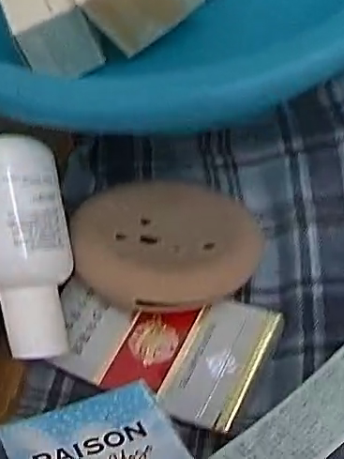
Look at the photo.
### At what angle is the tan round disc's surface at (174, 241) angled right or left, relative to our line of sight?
1 degree right

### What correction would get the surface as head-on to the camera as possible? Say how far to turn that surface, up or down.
turn it 43 degrees down

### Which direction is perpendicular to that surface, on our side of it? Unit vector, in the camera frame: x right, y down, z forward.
[0.01, -0.70, -0.71]

